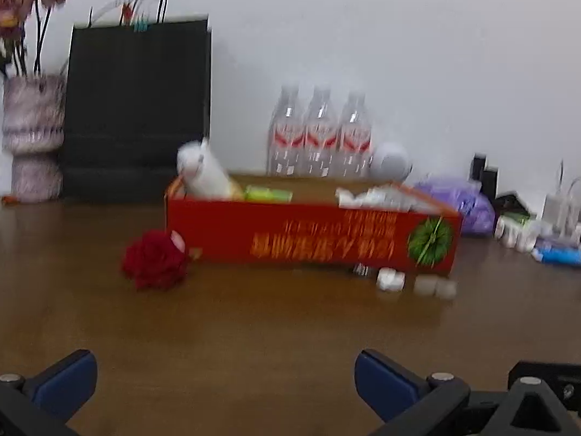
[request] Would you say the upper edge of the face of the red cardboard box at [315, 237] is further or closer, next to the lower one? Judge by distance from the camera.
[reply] Closer
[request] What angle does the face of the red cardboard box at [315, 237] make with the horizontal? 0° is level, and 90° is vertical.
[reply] 87 deg
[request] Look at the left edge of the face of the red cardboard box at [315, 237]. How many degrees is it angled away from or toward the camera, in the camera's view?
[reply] 12 deg toward
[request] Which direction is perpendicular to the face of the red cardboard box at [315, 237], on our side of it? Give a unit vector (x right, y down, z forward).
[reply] x=0.14, y=0.29, z=-0.95
